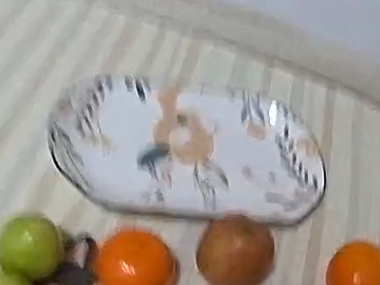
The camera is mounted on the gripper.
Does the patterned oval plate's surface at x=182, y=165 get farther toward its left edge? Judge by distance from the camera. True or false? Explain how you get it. Normal (right, down, forward): x=0.25, y=-0.65, z=-0.72
Result: false
